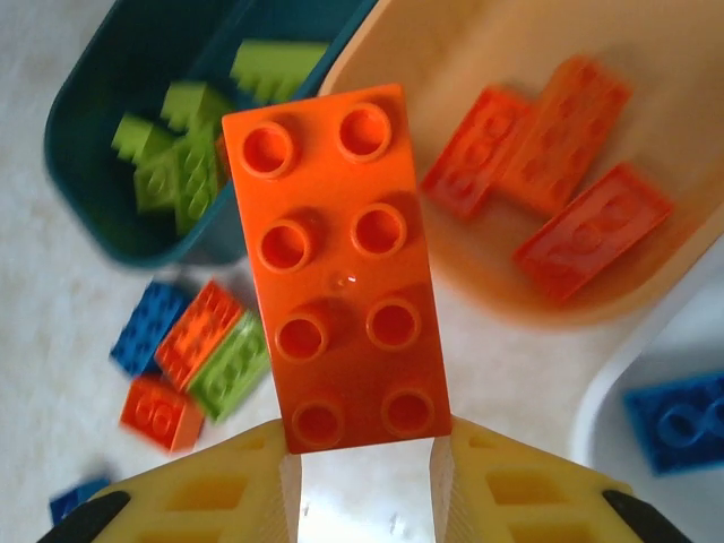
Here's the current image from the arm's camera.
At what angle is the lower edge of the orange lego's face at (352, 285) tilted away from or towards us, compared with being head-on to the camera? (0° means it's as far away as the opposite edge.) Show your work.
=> Normal (right, down, forward): x=0.00, y=0.10, z=-0.99
Result: 8° away from us
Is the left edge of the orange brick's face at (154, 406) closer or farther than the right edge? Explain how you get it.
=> Normal (right, down, forward): x=-0.36, y=-0.18, z=-0.92
Result: farther
